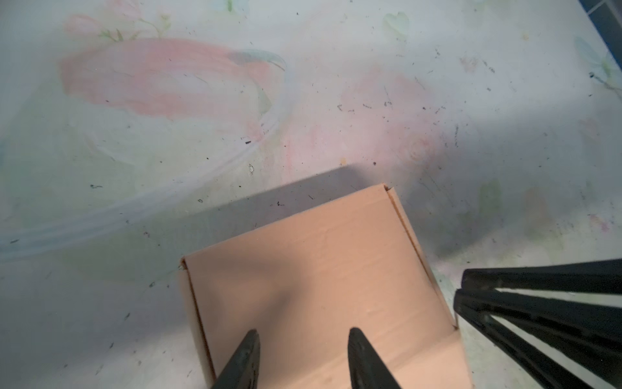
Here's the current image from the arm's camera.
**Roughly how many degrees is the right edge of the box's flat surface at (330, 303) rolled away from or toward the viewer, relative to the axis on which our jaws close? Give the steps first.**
Normal (right, down, forward): (0.22, -0.33, -0.92)
Line between the fingertips: (1.00, 0.00, 0.05)
Result: 10 deg away

